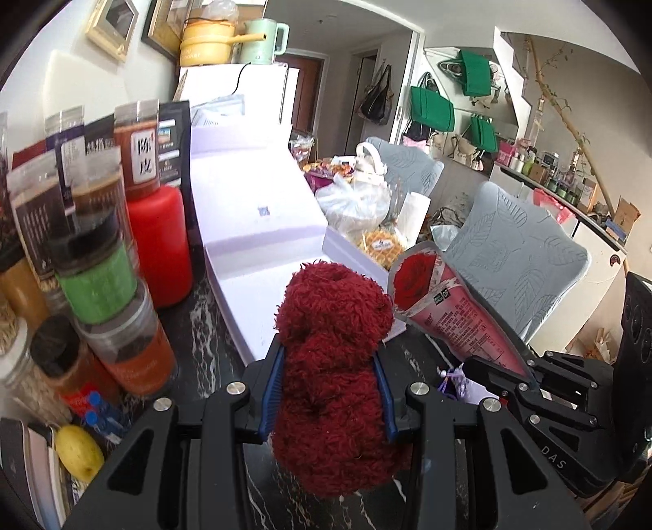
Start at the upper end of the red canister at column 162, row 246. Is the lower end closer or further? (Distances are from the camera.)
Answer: further
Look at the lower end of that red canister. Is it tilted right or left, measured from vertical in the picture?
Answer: right
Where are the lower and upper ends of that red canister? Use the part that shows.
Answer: column 175, row 304 and column 154, row 187
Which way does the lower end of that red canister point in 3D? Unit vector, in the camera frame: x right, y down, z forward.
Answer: (-0.13, 0.86, 0.49)
